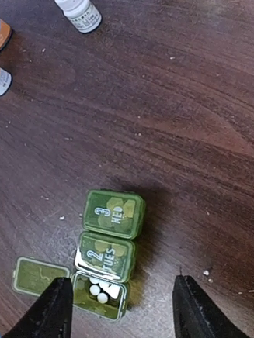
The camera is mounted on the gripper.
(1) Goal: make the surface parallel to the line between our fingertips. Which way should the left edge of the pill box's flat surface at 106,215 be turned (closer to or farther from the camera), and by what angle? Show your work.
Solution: Normal (right, down, forward): (-0.39, -0.26, -0.88)
Line between the fingertips: (1.00, -0.02, 0.02)
Result: turn it 24° closer to the camera
